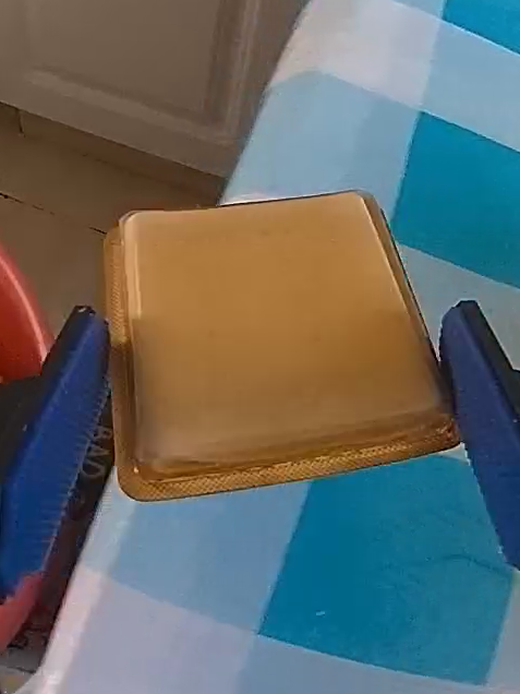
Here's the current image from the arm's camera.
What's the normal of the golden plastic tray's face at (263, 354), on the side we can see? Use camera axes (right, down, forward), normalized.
x=-0.03, y=-0.43, z=-0.90
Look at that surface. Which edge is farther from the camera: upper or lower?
The upper edge
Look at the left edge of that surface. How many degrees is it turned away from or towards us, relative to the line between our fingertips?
Away from us by 2 degrees
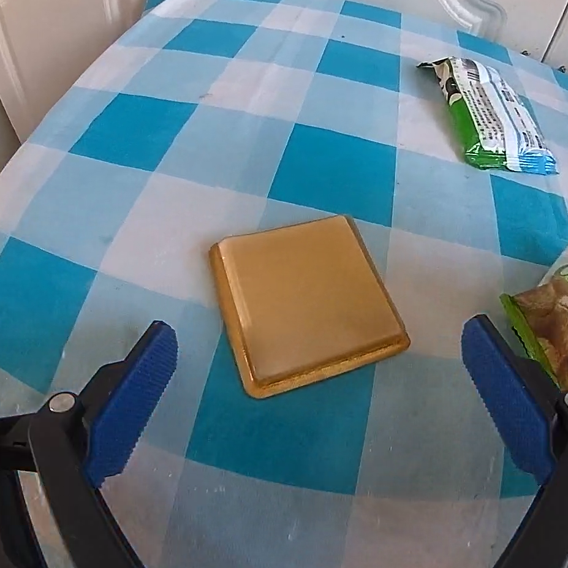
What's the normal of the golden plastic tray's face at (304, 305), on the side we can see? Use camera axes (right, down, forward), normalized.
x=0.05, y=-0.43, z=-0.90
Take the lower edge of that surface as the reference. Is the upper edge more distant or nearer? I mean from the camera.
More distant
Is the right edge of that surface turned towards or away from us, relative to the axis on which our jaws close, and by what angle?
Away from us by 7 degrees
